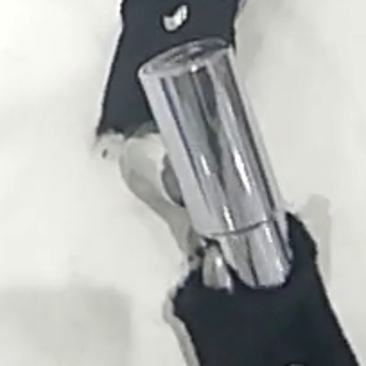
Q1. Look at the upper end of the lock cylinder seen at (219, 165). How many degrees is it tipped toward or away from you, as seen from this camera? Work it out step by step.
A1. Ends: upper (178, 46); lower (262, 291)
Axis, lower to upper (right, down, forward): x=-0.31, y=-0.94, z=-0.15
Result: 9 degrees toward me.

